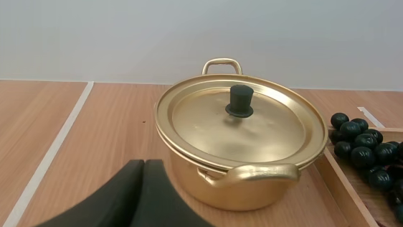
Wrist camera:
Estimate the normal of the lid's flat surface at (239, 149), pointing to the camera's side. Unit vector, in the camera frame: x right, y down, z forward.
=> x=0.06, y=-0.83, z=-0.55
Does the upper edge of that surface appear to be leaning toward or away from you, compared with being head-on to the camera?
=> away from me
